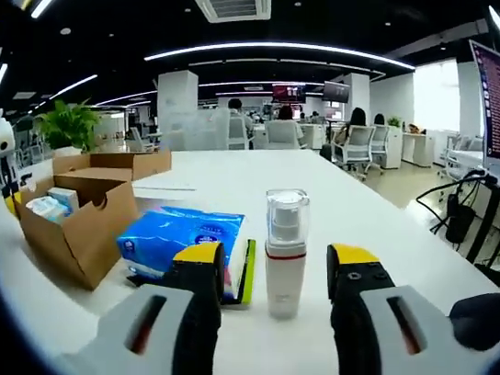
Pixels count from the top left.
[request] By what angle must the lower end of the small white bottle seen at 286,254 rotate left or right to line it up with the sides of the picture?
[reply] Turn it 3° right.
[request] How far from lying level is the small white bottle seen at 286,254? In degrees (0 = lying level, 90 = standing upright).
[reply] 86°.
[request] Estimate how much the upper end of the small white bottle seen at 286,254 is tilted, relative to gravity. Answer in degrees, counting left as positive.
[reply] 0
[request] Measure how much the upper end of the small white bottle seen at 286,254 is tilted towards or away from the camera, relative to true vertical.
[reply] 4° away.
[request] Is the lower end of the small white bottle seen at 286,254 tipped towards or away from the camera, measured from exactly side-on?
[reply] Away.
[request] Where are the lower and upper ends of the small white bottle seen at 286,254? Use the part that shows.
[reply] 281,318 and 288,189
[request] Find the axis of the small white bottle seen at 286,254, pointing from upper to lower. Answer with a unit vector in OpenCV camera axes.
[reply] [0.02, 0.96, 0.29]
